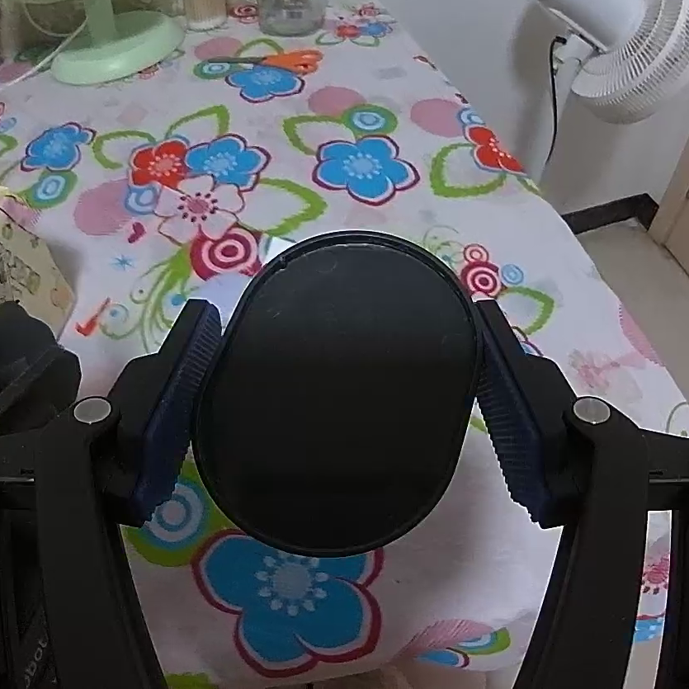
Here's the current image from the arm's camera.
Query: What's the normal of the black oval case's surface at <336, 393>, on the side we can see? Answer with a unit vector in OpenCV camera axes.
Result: (-0.04, -0.30, -0.95)
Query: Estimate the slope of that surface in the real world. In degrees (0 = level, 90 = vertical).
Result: 14°
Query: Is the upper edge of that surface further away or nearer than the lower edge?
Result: further away
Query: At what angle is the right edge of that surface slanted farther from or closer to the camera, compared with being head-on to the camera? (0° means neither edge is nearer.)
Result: 3° closer
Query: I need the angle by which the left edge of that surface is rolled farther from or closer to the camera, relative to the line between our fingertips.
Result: 3° farther
